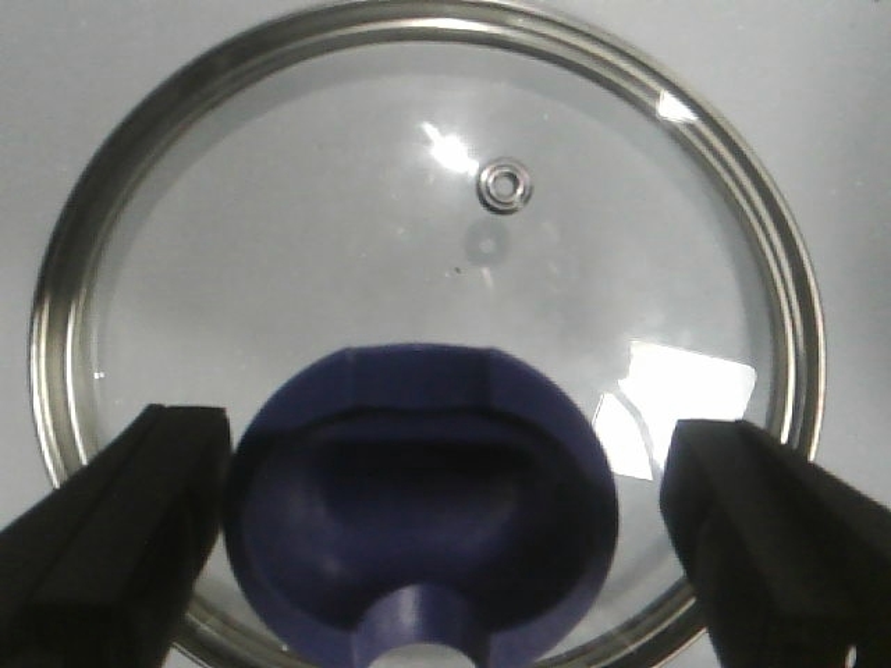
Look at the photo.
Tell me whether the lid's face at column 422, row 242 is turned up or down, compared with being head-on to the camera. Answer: down
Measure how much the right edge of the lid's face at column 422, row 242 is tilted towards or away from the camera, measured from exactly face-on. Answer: 2° towards the camera
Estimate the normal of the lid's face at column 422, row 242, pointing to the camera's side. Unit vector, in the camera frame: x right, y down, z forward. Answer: [0.00, 0.28, -0.96]
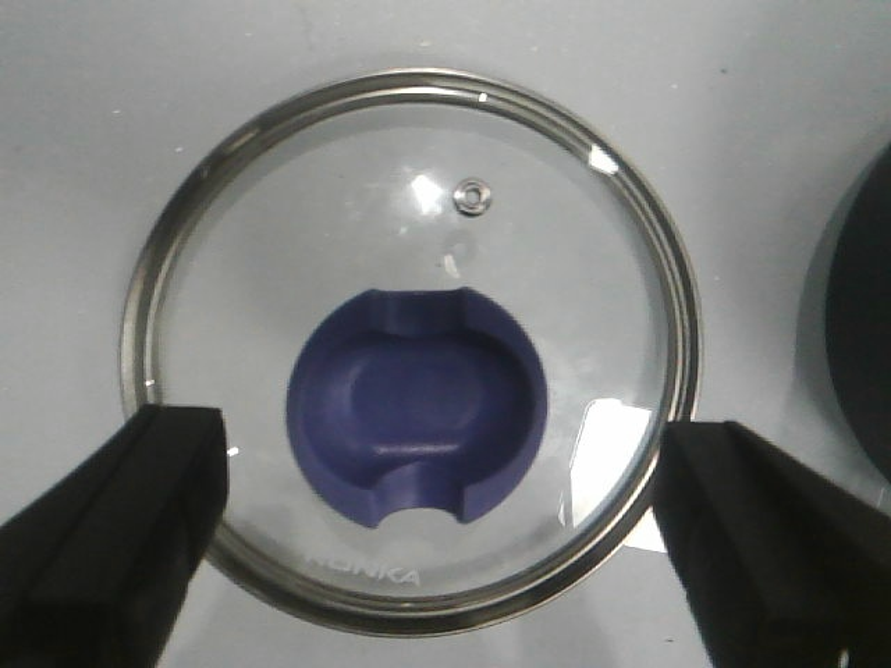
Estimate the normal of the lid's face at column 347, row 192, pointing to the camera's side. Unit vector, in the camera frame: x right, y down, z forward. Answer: [0.06, 0.17, -0.98]
